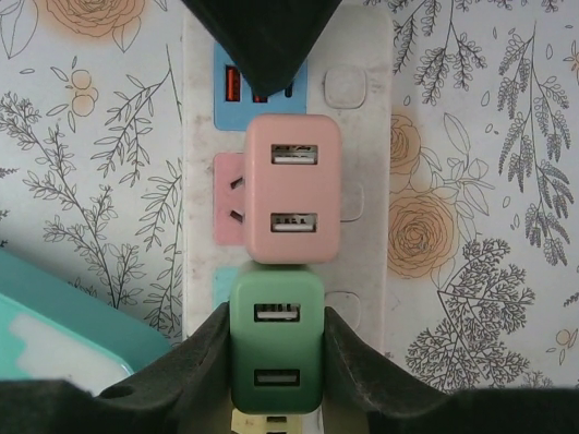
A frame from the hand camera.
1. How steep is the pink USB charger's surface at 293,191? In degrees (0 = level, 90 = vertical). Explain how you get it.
Normal (right, down, forward): [0.10, -0.04, -0.99]
Up: [0.10, -0.03, -0.99]
Result: 1°
